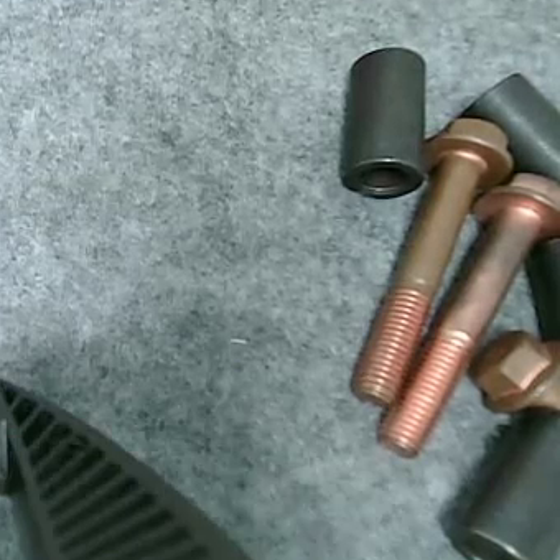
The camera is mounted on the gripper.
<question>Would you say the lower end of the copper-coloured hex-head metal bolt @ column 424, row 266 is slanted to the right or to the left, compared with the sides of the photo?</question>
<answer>left</answer>
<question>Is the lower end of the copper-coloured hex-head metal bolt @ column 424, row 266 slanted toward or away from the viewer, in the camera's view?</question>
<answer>toward</answer>
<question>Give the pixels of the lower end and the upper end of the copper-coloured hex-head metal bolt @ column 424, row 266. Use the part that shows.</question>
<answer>column 369, row 401 and column 483, row 121</answer>
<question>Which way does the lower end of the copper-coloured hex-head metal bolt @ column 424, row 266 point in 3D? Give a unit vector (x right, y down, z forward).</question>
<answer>(-0.37, 0.85, -0.38)</answer>
